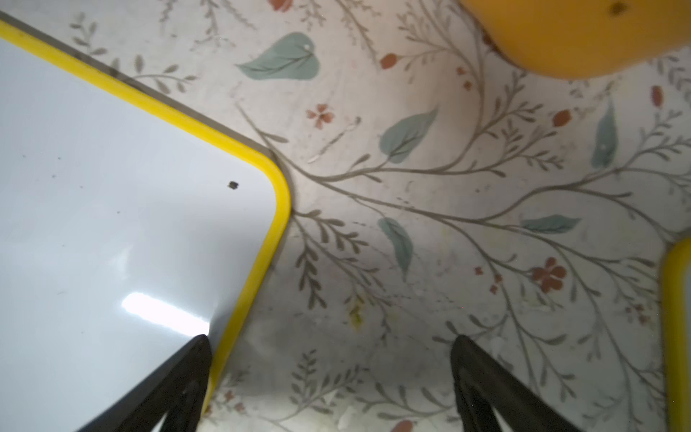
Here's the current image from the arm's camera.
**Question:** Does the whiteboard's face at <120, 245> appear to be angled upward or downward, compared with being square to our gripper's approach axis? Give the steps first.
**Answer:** Normal (right, down, forward): x=0.12, y=0.01, z=-0.99
Fingers: x=-0.03, y=-0.46, z=0.89
Result: up

